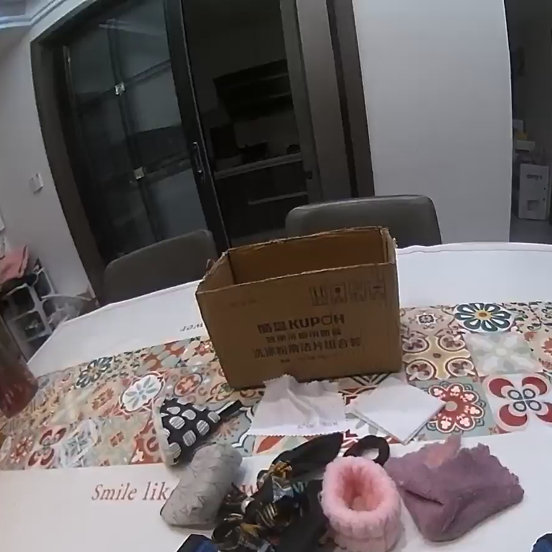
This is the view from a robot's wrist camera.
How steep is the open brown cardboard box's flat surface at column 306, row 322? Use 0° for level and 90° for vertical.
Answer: 89 deg.
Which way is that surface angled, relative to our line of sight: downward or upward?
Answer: Downward.
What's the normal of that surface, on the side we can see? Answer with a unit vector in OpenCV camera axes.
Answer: (-0.17, 0.42, -0.89)
